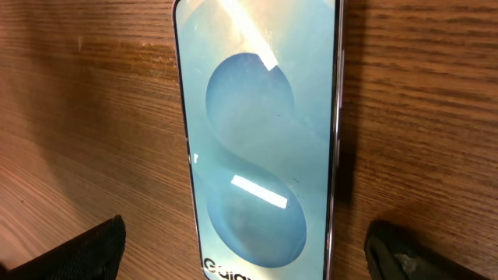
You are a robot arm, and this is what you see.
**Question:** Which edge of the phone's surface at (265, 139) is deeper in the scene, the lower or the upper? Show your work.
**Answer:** Normal (right, down, forward): x=-0.48, y=0.27, z=-0.83
Result: The lower edge.

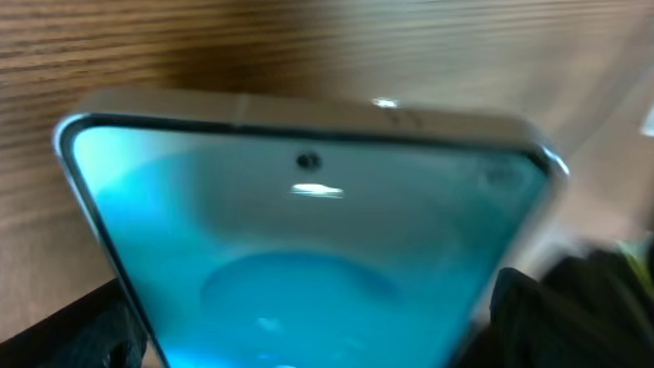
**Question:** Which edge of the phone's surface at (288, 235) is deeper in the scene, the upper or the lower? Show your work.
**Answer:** Normal (right, down, forward): x=0.01, y=0.66, z=-0.75
Result: The lower edge.

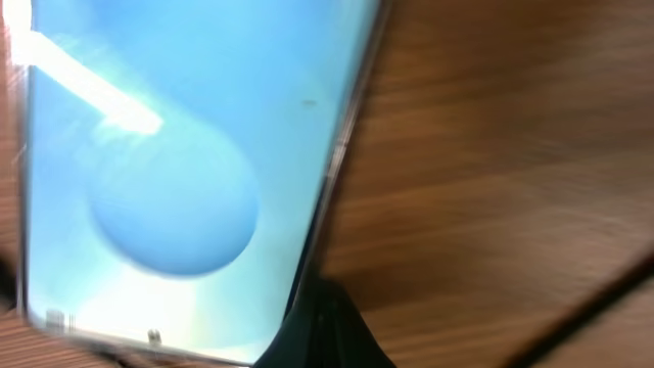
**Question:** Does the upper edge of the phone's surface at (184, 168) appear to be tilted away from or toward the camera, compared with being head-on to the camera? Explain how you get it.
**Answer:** Normal (right, down, forward): x=0.00, y=0.28, z=-0.96
Result: Toward the camera.

